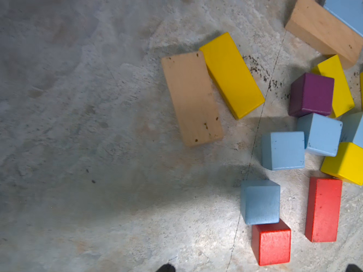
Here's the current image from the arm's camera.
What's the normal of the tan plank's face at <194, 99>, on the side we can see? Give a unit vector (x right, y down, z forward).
(-0.18, -0.05, -0.98)
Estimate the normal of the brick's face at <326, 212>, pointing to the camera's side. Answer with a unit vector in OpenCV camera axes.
(-0.19, -0.05, -0.98)
